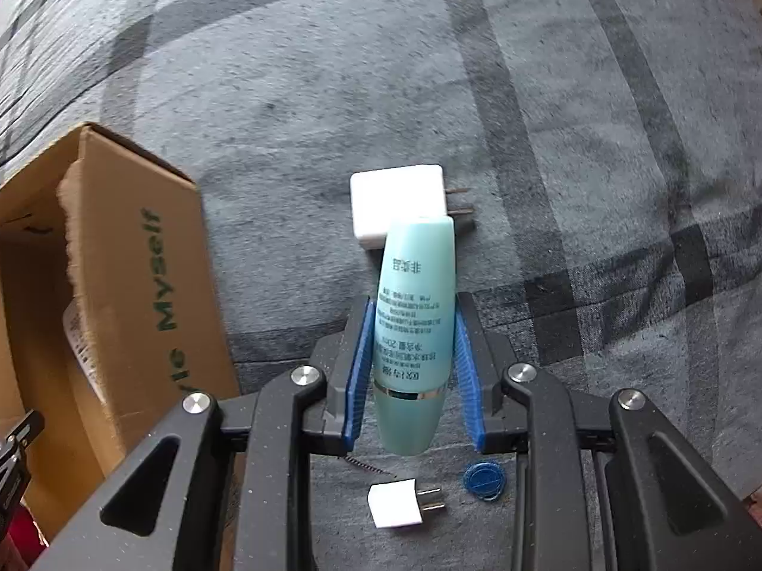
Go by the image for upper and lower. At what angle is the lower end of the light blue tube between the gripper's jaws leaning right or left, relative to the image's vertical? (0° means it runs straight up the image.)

4 degrees left

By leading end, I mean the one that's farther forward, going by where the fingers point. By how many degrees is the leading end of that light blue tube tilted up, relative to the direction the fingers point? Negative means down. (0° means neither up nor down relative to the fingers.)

73

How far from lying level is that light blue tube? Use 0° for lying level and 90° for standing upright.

6 degrees

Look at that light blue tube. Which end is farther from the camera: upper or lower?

Lower

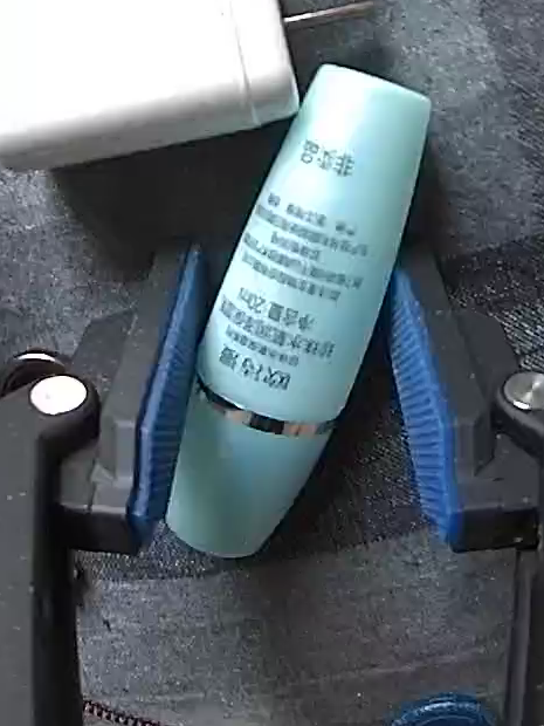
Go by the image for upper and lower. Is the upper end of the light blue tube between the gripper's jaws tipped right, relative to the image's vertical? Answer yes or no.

Yes

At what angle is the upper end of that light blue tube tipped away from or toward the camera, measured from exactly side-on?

18 degrees toward

